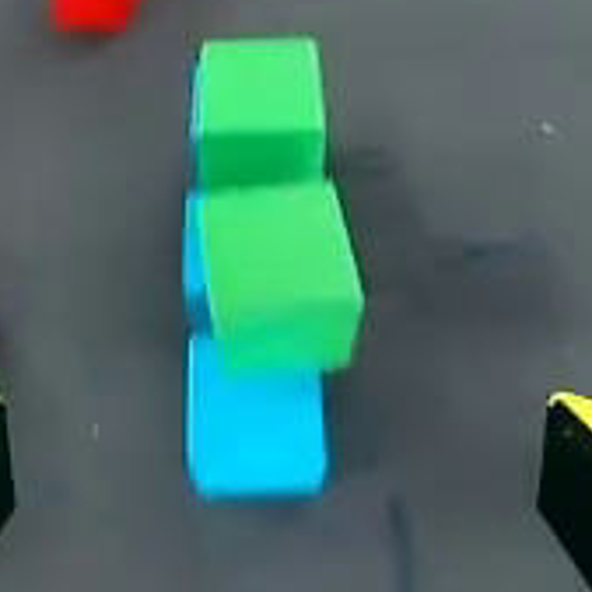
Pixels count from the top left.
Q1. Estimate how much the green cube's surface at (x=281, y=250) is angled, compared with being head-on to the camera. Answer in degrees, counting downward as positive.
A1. -31

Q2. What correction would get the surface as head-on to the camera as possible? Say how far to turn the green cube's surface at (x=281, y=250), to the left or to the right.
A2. Turn it to the left by 1°

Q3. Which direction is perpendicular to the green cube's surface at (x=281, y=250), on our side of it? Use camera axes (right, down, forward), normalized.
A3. (0.02, -0.46, -0.89)

